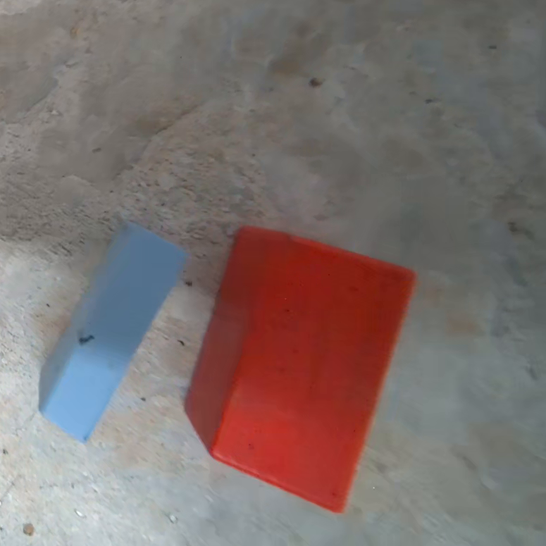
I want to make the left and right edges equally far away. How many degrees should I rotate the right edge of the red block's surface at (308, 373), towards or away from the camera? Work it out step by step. Normal (right, down, forward): (0.32, 0.11, -0.94)
Result: turn it 21 deg towards the camera
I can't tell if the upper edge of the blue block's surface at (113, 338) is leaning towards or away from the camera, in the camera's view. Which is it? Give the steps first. Normal (right, down, forward): (0.33, 0.13, -0.94)
Result: towards
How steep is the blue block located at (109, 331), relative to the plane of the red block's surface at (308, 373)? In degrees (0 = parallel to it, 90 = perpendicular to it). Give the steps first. Ends: lower (54, 423); upper (164, 239)
Axis, upper to lower (right, down, forward): (-0.51, 0.86, -0.02)
Other normal: (0.32, 0.11, -0.94)
Result: 3 deg
